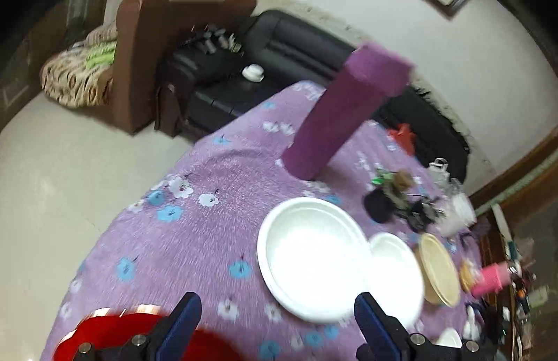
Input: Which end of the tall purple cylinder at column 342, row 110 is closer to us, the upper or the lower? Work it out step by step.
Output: Ends: lower column 291, row 174; upper column 395, row 50
Axis, upper to lower (right, down, forward): [-0.40, 0.57, 0.72]
Result: upper
